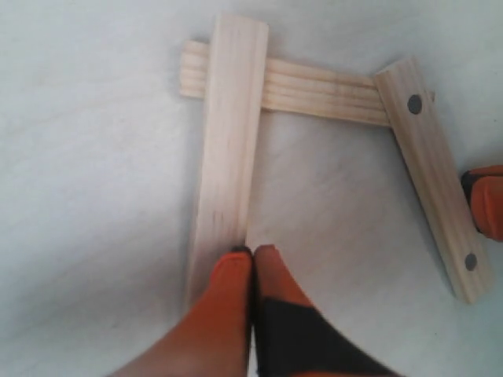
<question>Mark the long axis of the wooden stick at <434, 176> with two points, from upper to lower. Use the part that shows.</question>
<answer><394, 63> and <479, 301></answer>
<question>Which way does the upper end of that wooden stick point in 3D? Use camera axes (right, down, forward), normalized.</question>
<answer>(-0.39, -0.90, -0.20)</answer>
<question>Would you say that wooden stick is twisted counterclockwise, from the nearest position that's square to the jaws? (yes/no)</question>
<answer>yes</answer>
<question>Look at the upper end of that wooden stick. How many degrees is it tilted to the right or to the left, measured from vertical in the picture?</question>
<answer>left by 19 degrees</answer>
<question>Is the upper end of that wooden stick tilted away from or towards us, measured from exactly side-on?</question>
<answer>towards</answer>
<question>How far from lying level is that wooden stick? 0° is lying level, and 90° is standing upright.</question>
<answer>2 degrees</answer>
